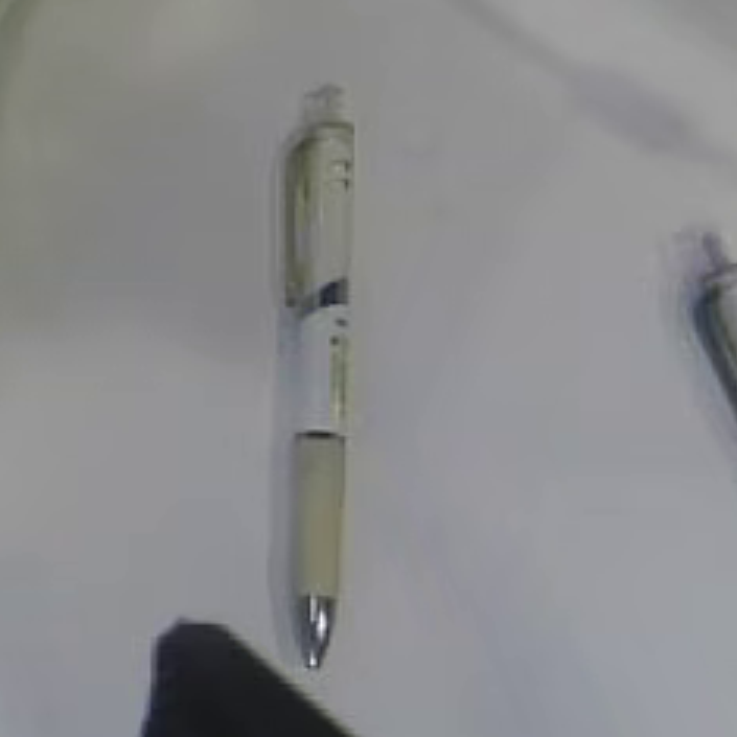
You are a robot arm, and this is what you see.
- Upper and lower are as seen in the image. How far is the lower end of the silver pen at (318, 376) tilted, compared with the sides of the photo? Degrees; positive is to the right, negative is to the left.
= 0
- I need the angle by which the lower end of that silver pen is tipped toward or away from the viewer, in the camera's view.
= 19 deg toward
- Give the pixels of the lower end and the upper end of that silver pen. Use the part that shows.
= (317, 667) and (321, 89)
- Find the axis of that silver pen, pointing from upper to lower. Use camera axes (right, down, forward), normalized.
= [0.00, 0.95, -0.32]
